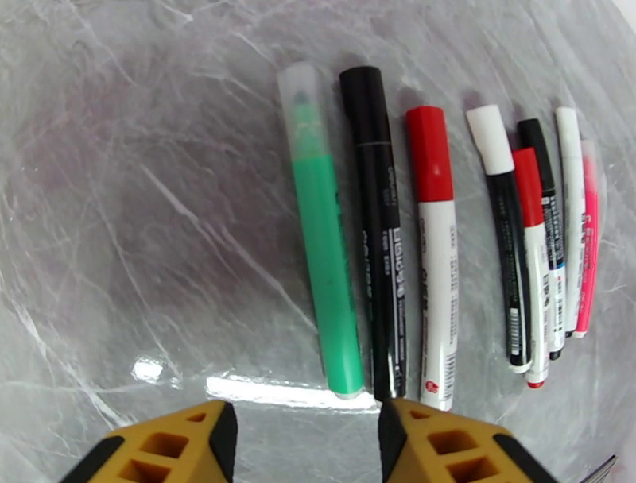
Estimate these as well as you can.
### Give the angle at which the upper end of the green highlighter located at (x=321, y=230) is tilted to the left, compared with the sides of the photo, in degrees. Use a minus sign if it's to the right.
8

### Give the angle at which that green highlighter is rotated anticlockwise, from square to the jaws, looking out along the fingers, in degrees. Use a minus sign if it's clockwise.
9

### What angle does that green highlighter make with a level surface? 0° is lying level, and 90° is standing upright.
4 degrees

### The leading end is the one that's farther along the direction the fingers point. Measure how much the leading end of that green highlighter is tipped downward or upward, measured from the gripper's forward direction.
69 degrees upward

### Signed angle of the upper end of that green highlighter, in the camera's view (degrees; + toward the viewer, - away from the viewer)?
4

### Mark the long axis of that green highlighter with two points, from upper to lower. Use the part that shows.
(x=295, y=63) and (x=345, y=398)

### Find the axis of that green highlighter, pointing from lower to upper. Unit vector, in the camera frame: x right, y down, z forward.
[-0.15, -0.99, -0.08]

